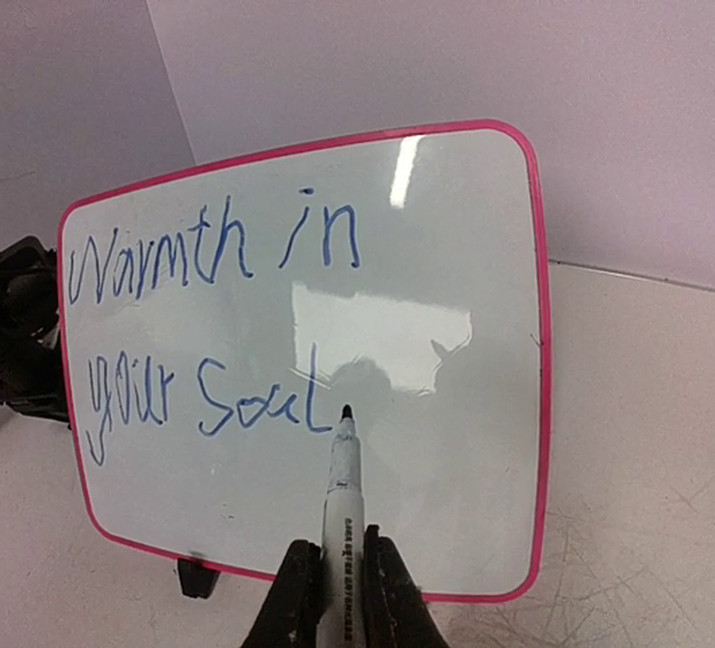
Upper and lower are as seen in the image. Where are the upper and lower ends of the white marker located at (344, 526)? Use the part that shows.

(348, 405) and (339, 647)

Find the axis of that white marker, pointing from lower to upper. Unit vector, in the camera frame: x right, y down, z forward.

x=0.00, y=-0.37, z=0.93

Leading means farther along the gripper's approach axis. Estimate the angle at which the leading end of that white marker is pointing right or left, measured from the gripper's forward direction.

2 deg right

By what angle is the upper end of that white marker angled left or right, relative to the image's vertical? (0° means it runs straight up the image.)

2 deg right

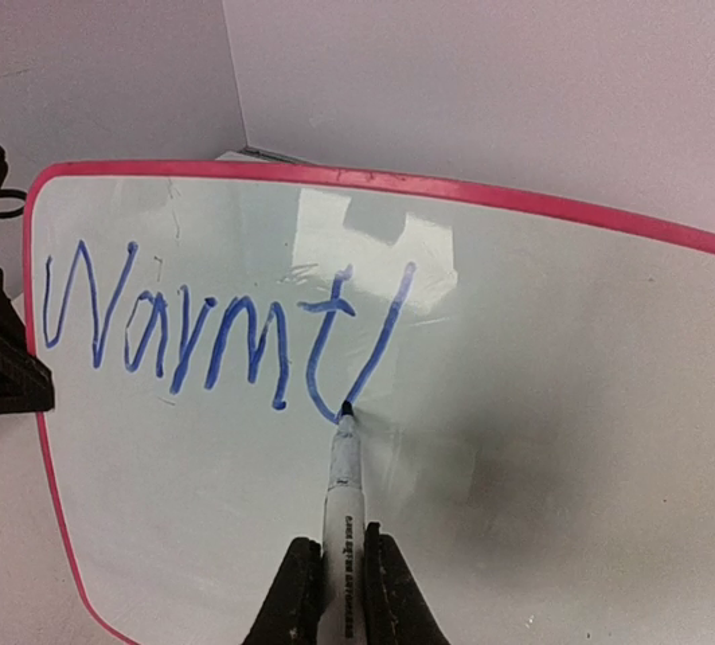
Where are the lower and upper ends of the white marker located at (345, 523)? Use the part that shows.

(342, 644) and (347, 402)

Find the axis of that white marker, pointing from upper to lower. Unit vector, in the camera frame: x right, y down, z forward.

x=0.01, y=0.26, z=-0.97

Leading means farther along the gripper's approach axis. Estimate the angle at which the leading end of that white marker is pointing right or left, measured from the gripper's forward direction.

2 deg right

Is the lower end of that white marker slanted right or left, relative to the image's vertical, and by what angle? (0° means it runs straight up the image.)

1 deg left

